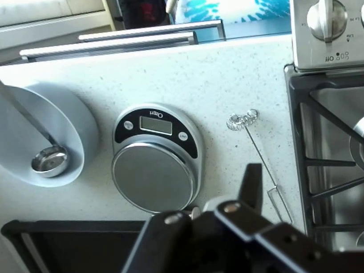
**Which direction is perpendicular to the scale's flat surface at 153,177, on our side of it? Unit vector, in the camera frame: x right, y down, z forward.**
(-0.36, 0.44, -0.82)

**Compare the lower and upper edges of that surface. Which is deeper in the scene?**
Lower.

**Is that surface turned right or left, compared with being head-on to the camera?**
Left.

